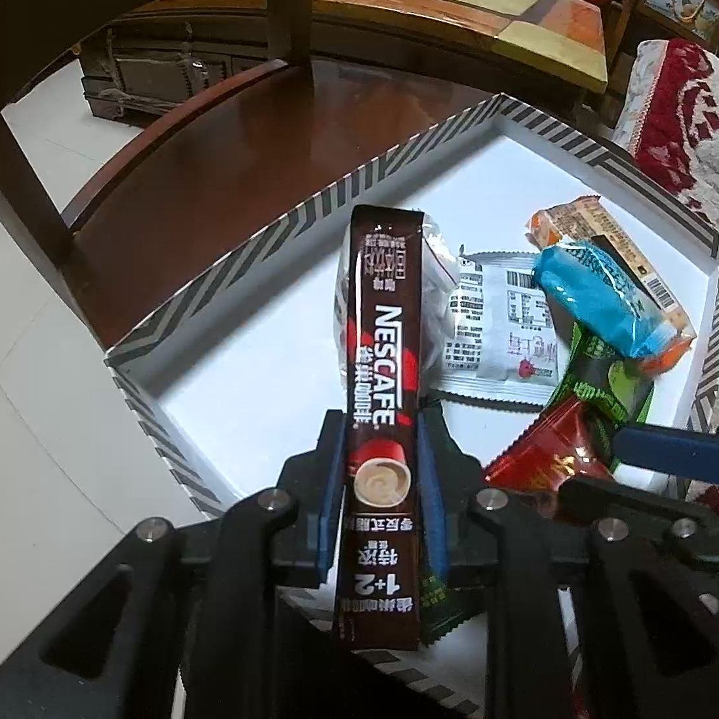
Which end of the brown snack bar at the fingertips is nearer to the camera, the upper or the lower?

lower

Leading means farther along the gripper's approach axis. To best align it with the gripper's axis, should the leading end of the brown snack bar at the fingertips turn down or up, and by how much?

turn it down by 50 degrees

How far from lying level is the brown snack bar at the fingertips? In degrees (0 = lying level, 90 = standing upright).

8 degrees

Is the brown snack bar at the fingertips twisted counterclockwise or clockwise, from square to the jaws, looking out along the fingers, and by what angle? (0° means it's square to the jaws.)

clockwise by 2 degrees

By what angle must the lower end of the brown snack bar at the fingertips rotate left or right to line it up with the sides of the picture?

turn it right by 2 degrees

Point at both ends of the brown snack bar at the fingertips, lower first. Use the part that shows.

374,649 and 387,205

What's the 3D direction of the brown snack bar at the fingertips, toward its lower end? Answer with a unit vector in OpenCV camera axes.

(-0.05, 0.95, -0.31)

